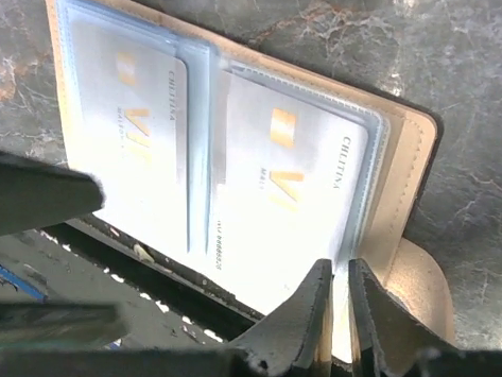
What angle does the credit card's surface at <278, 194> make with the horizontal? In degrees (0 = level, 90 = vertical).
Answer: 1 deg
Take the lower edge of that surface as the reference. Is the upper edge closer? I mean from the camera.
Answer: yes
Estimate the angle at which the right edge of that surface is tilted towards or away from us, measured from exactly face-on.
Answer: towards us by 38 deg
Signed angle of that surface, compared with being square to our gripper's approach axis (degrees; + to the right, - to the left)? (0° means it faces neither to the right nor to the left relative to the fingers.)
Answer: -29
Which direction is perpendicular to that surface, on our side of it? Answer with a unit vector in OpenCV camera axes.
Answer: x=-0.61, y=0.37, z=-0.70
